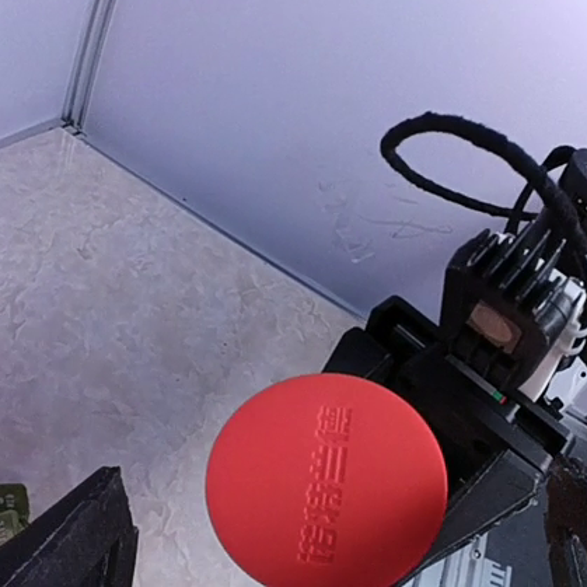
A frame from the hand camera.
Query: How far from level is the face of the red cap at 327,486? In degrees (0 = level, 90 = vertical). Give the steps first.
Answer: Normal (right, down, forward): (0.00, -0.45, -0.89)
Up: (0.38, -0.68, -0.62)
Result: 30 degrees
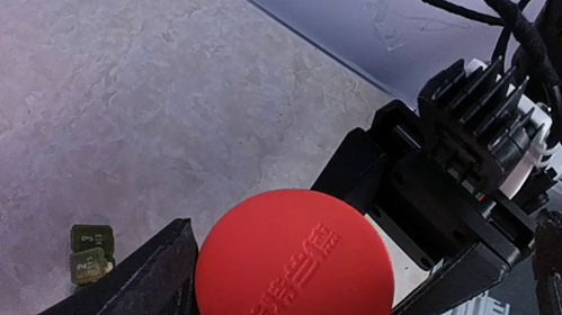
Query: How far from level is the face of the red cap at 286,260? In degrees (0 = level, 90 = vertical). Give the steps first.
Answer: Normal (right, down, forward): (0.07, -0.45, -0.89)
Up: (0.30, -0.52, -0.80)
Result: 15 degrees
